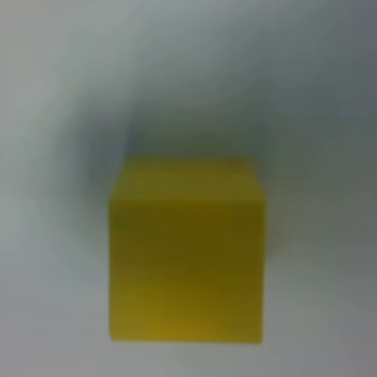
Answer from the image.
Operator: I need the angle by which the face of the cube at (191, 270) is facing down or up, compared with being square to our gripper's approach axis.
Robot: 13 deg up
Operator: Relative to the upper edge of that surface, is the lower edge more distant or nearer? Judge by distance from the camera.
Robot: more distant
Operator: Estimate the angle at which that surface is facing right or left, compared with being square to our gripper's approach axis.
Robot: 4 deg left
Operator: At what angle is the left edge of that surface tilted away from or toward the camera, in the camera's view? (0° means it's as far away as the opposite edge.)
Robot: 2 deg toward the camera
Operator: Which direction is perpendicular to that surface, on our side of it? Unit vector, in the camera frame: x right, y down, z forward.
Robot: (0.02, 0.23, -0.97)
